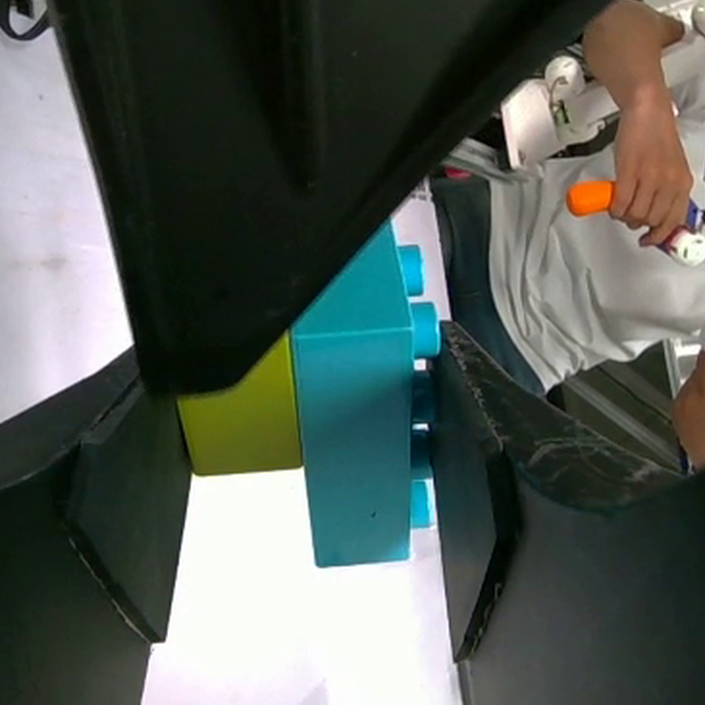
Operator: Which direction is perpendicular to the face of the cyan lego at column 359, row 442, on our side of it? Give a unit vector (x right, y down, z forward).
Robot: [0.09, 0.67, -0.74]
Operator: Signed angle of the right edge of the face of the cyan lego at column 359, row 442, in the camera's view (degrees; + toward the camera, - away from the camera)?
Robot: -8
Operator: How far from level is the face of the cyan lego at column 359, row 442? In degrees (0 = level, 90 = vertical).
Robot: 70 deg
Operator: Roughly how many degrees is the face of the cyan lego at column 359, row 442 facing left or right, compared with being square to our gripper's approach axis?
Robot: right by 5 deg
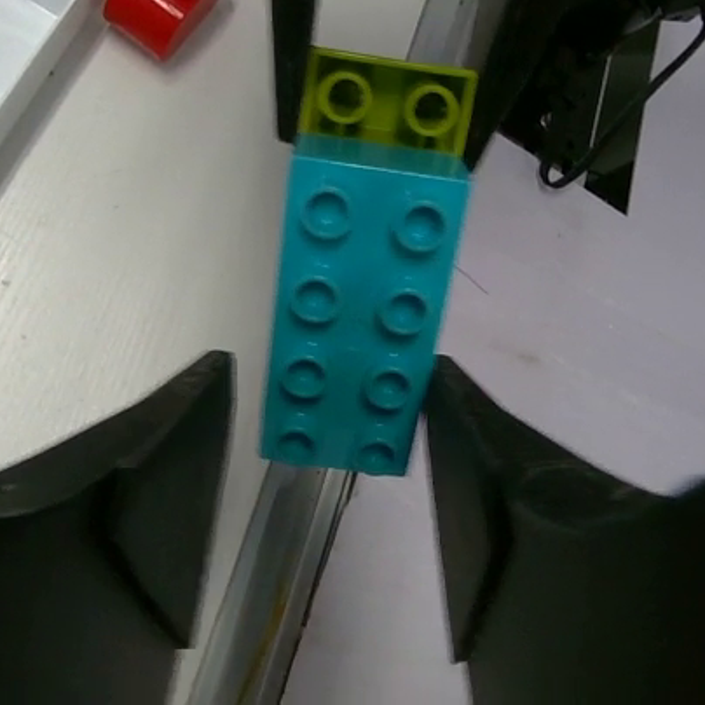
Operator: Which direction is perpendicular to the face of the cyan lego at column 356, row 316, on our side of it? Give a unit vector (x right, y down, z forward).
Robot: [-0.03, 0.42, -0.91]
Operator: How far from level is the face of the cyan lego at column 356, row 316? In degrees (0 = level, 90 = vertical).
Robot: 41 deg
